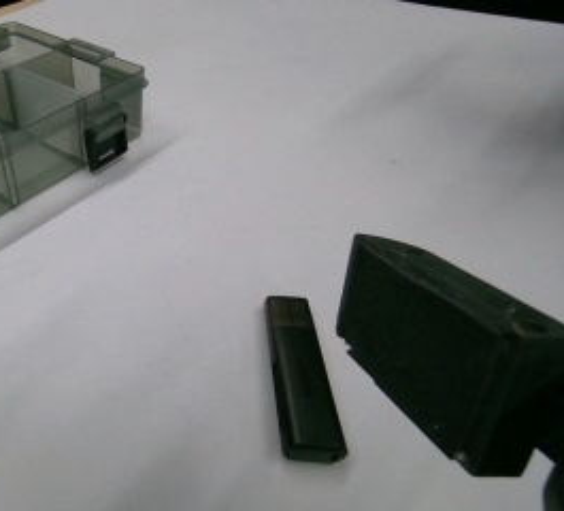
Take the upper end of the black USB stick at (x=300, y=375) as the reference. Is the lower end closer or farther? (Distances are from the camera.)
closer
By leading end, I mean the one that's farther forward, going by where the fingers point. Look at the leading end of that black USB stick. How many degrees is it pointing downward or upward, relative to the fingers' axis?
up by 26 degrees
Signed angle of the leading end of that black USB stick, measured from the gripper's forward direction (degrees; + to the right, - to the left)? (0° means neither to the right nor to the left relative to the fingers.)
7
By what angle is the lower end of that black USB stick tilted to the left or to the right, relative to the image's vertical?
right by 11 degrees
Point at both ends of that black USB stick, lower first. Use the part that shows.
(x=317, y=463) and (x=283, y=294)
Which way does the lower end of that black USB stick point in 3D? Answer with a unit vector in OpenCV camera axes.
x=0.14, y=0.68, z=-0.72
